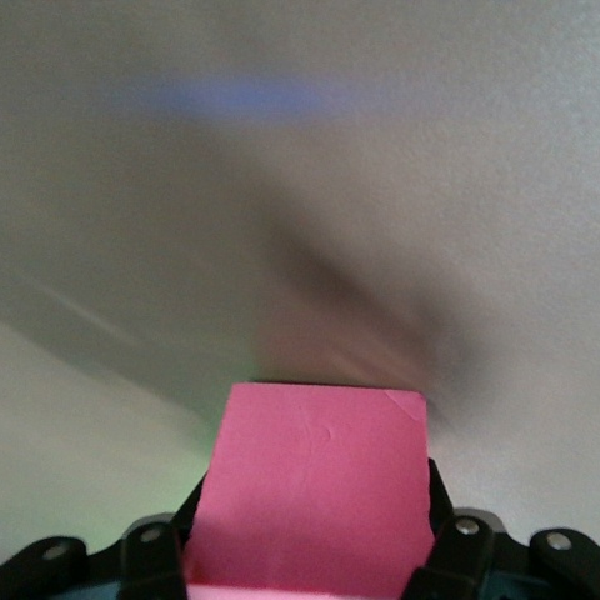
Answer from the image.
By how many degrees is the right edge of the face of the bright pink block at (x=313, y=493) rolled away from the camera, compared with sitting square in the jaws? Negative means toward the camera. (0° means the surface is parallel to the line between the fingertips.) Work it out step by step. Normal (right, down, forward): (-0.08, -0.76, -0.65)
Line between the fingertips: (0.99, -0.01, -0.11)
Result: 0
